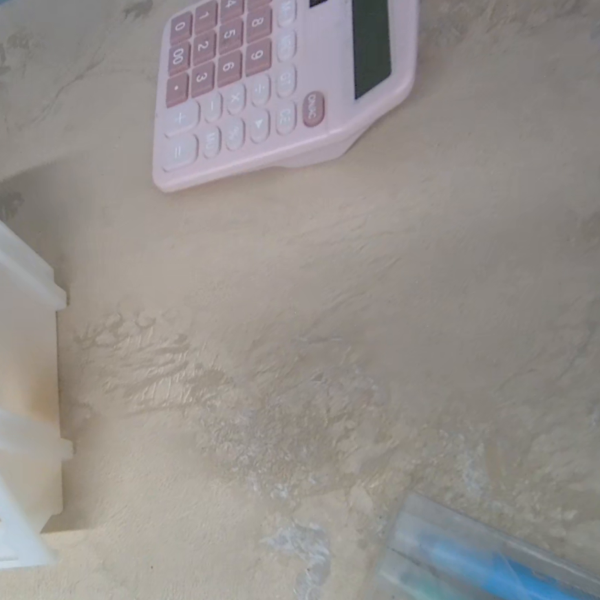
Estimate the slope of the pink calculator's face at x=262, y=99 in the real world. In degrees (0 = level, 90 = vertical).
8 deg.
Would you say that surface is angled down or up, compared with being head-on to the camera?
Up.
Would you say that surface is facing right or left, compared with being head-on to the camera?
Left.
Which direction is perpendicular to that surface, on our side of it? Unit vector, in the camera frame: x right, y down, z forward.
(-0.23, -0.38, -0.90)
